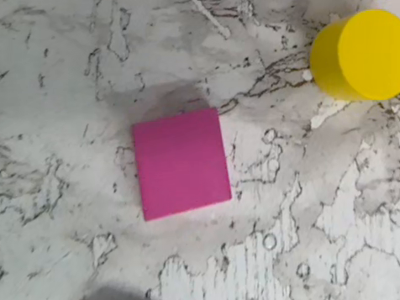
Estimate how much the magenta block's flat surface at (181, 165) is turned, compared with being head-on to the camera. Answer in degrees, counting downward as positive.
5
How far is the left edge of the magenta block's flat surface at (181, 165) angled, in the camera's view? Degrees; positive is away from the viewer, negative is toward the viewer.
-5
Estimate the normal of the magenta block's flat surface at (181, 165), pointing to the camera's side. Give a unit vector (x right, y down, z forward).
[0.12, 0.07, -0.99]
